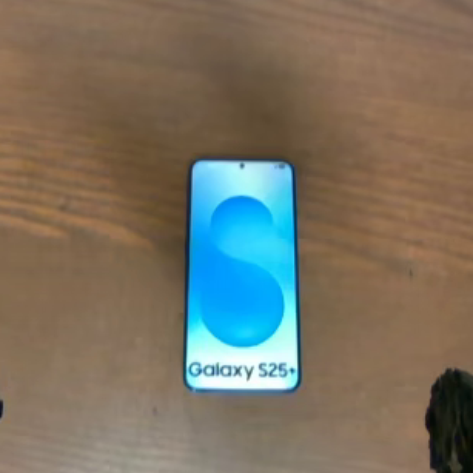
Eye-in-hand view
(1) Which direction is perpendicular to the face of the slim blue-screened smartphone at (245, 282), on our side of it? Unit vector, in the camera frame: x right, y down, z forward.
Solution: x=0.06, y=-0.24, z=-0.97
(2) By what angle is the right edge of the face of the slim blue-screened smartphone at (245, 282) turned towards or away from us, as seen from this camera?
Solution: 5° away
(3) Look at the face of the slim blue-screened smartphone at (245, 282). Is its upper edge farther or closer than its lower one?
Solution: farther
